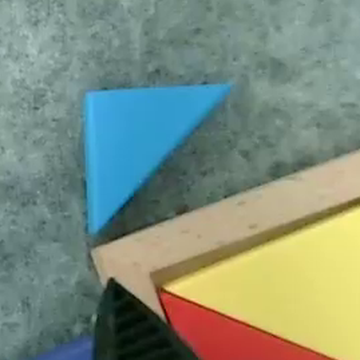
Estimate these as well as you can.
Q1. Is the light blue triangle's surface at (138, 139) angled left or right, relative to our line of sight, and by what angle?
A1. 9° right

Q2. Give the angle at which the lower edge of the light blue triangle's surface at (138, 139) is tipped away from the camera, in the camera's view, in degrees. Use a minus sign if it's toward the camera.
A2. -8

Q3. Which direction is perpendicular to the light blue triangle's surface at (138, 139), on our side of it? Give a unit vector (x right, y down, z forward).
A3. x=0.22, y=-0.07, z=-0.97

